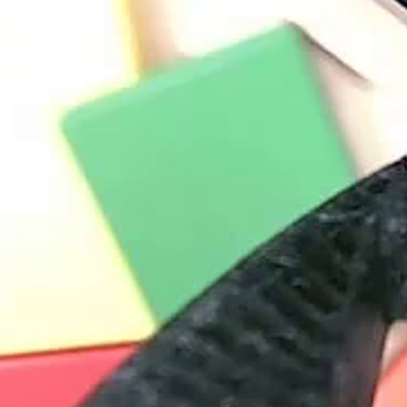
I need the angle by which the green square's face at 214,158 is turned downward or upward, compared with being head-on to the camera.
Downward by 19 degrees
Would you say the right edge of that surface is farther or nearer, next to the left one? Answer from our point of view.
Nearer
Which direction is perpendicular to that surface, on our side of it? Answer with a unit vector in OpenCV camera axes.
[-0.21, 0.36, -0.91]
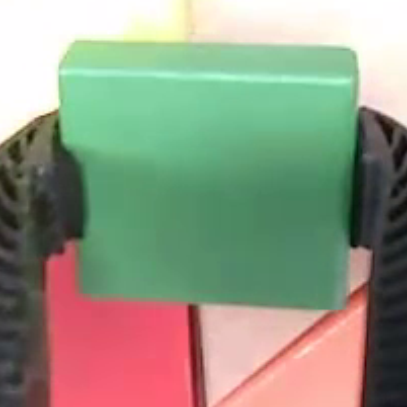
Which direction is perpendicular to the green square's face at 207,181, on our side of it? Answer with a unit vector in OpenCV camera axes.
[-0.14, 0.51, -0.85]
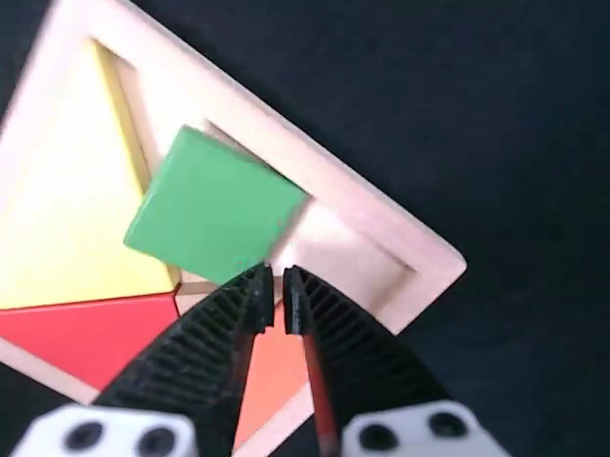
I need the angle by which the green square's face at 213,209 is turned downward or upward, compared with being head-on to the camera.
Downward by 24 degrees
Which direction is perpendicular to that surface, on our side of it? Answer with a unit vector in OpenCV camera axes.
[0.05, 0.45, -0.89]
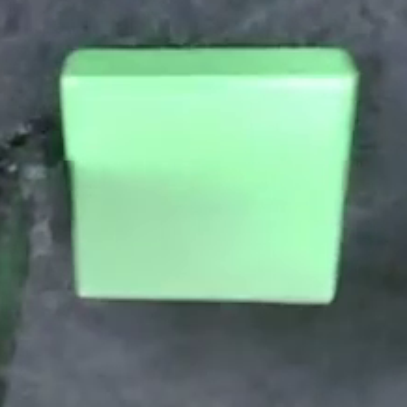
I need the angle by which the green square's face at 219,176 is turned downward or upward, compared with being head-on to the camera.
Downward by 36 degrees
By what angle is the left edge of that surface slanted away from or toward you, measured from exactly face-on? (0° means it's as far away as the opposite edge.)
Toward me by 2 degrees
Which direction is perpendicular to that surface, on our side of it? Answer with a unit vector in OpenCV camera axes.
[0.02, 0.61, -0.79]
